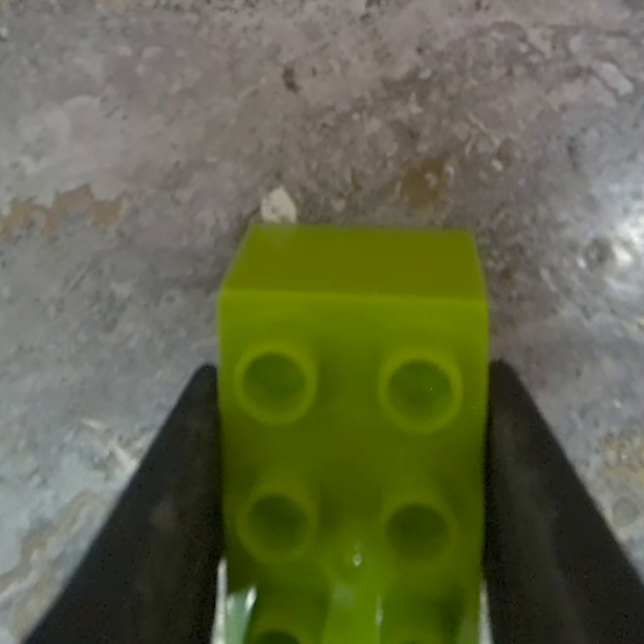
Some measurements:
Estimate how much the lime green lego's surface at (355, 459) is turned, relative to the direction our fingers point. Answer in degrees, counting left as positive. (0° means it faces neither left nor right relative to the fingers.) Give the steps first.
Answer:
Normal (right, down, forward): [-0.10, 0.42, -0.90]
Fingers: [0.02, -0.76, 0.64]
Result: 4
